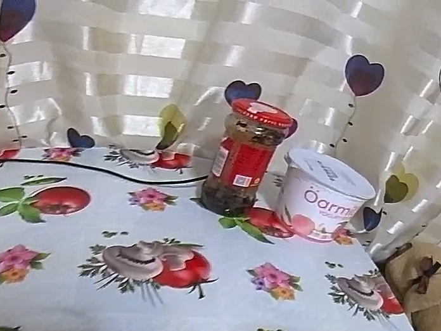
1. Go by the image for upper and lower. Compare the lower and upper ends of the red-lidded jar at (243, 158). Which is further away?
the lower end
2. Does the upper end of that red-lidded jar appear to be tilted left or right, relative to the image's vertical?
right
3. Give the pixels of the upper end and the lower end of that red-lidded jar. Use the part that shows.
(264, 102) and (223, 214)
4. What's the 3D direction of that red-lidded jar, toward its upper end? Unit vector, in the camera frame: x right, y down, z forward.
x=0.25, y=-0.89, z=-0.38
